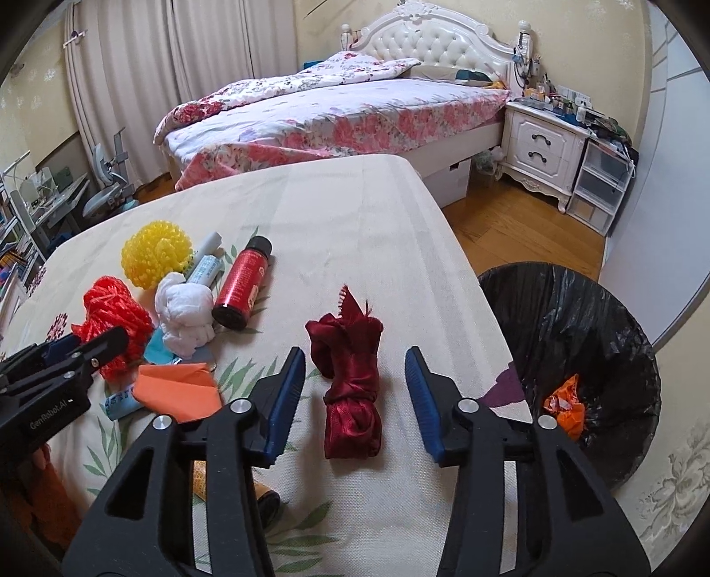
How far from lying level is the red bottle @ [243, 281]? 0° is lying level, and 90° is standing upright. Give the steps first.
Ends: upper [263, 237]; lower [225, 327]
Axis, lower to upper (right, down, forward): (0.05, -0.75, 0.66)
Up: (-0.09, -0.66, -0.74)
Result: 0 degrees
